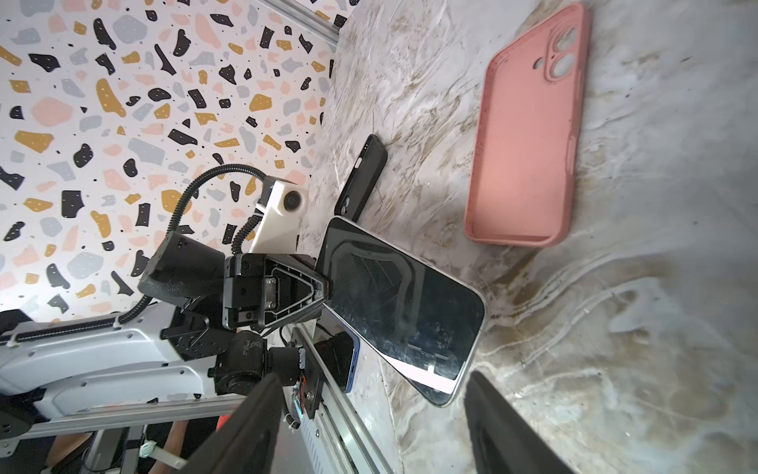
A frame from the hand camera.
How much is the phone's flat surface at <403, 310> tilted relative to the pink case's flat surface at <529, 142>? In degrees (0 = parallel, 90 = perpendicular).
20°
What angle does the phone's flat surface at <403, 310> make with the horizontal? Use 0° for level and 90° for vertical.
20°
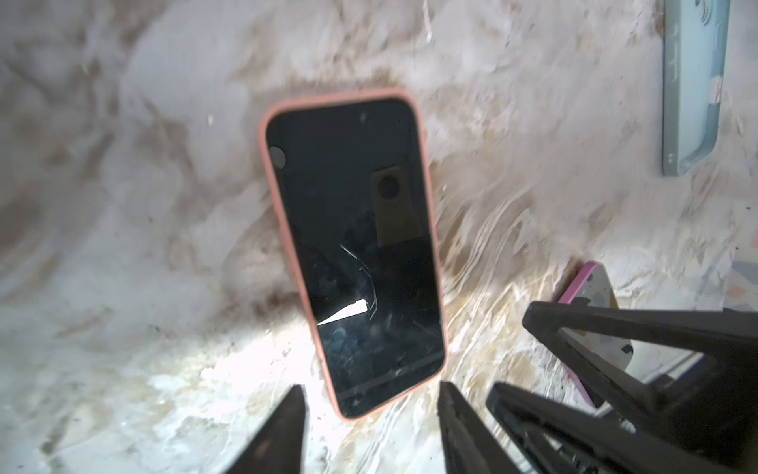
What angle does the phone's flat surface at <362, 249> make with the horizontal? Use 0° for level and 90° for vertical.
0°
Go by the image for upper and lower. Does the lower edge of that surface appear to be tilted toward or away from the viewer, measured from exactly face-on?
Away
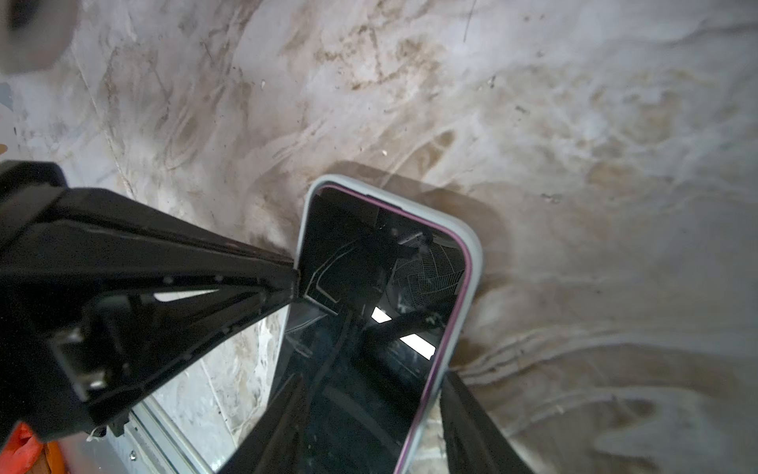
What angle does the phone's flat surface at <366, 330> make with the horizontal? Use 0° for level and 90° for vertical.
3°
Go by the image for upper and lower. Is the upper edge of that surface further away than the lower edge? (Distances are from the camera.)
No
